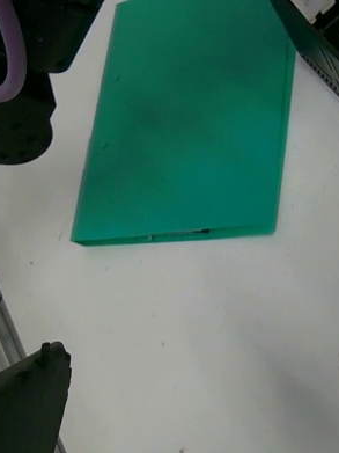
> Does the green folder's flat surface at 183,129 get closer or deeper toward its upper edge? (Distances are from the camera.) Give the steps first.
Normal (right, down, forward): [-0.55, -0.33, -0.76]
Result: deeper
